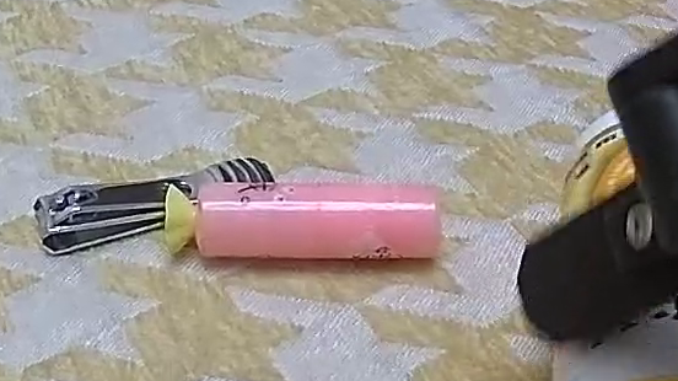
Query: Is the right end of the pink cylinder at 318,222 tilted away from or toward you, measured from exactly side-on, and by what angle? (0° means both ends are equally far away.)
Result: Away by 2 degrees
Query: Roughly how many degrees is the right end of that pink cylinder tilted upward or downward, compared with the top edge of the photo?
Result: Down by 1 degree
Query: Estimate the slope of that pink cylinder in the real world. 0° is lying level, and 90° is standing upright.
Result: 0 degrees
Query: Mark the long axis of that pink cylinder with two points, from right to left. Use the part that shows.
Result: 441,223 and 195,221
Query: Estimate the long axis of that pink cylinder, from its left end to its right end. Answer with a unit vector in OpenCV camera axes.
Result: x=1.00, y=0.01, z=0.06
